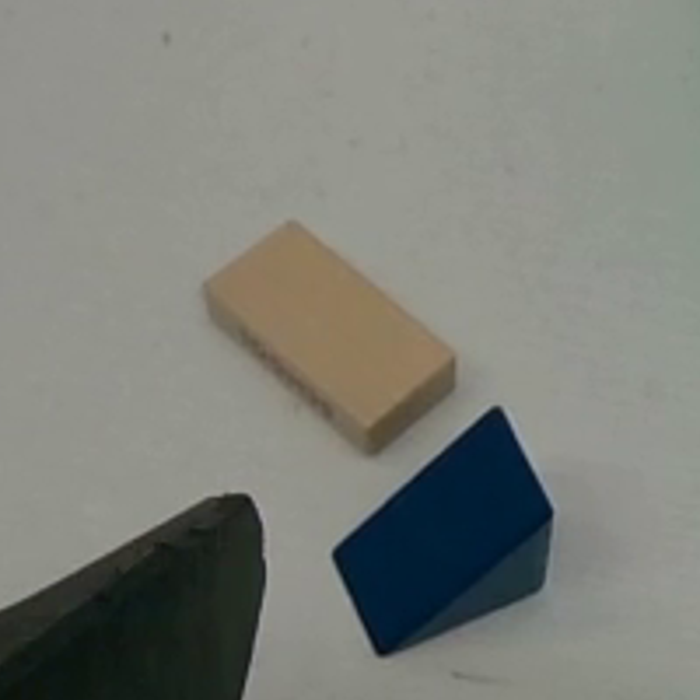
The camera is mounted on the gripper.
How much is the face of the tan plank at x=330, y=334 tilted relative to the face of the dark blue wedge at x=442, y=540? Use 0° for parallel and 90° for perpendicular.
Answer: 40°.
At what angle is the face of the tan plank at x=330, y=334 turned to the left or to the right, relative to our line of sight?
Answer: 6° to the left.
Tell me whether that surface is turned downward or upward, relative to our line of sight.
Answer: Upward.
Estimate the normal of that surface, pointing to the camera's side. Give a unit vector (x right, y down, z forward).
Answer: x=-0.08, y=-0.51, z=-0.86
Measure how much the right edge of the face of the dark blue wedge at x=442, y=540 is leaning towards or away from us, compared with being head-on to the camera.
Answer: 36° towards us.
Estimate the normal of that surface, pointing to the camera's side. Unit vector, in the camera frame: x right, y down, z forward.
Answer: x=-0.64, y=-0.14, z=-0.76
